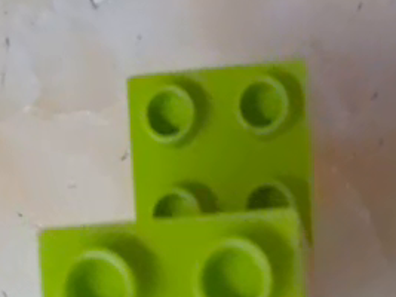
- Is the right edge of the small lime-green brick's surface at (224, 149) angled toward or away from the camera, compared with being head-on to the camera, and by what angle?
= 10 degrees toward
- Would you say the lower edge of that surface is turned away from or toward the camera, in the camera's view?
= toward
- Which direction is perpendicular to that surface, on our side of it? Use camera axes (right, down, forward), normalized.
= (-0.19, -0.20, -0.96)
